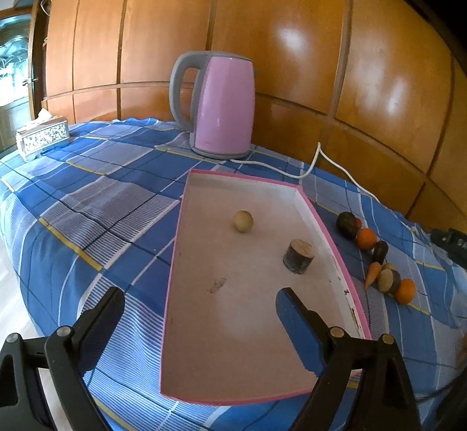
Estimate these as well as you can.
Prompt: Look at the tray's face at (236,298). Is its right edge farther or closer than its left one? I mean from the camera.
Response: farther

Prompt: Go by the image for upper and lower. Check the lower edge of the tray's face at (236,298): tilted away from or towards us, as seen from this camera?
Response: towards

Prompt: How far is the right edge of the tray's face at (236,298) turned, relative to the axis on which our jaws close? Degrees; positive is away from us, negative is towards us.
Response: 4

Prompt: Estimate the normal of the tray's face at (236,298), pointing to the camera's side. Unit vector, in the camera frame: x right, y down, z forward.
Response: (0.19, -0.78, -0.60)

